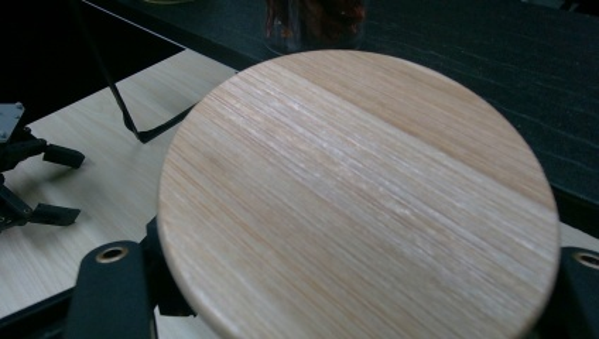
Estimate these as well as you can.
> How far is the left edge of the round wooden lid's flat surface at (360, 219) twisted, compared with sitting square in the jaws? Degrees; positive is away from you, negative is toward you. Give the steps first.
Normal (right, down, forward): x=-0.01, y=-0.55, z=-0.83
Line between the fingertips: x=1.00, y=0.01, z=0.01
Result: 1
